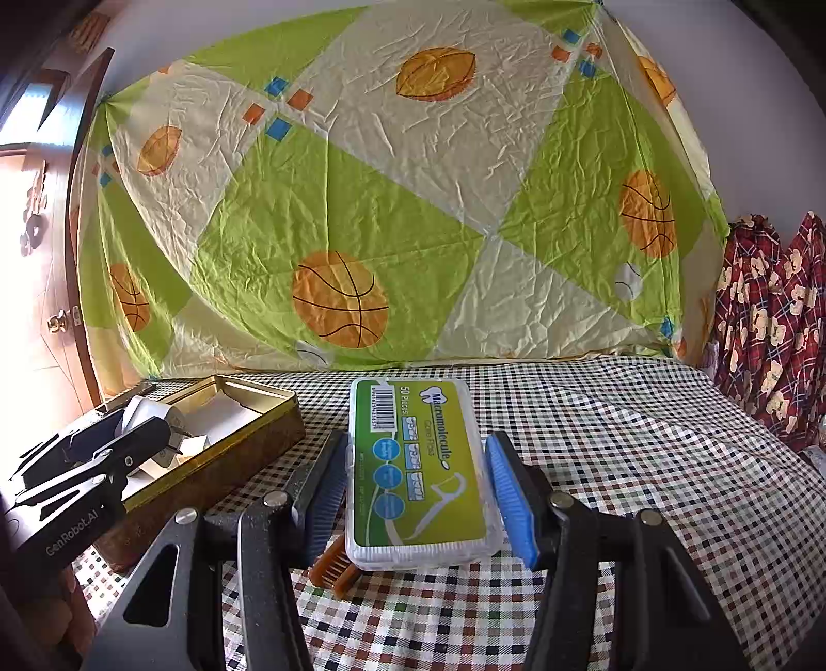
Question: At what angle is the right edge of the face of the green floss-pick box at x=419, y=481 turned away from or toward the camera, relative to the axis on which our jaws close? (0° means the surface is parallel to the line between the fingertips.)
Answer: away from the camera by 2°

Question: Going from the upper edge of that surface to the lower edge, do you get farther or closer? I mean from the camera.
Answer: closer

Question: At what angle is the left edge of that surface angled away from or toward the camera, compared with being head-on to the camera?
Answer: toward the camera by 3°

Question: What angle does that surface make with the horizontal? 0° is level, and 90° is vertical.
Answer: 28°

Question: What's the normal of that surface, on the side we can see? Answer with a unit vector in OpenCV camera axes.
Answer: x=0.03, y=-0.74, z=-0.67

